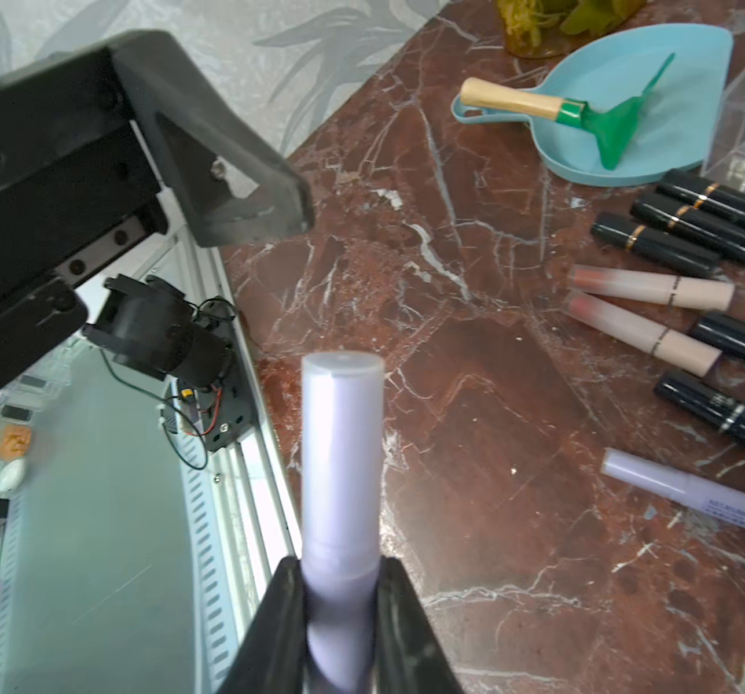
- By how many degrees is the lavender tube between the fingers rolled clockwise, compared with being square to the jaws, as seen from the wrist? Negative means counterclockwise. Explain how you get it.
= Ends: upper x=343, y=351; lower x=340, y=693
Axis, lower to upper (right, down, forward): x=0.02, y=-0.99, z=-0.13
Fingers: x=-0.07, y=-0.44, z=0.89
Result: 0
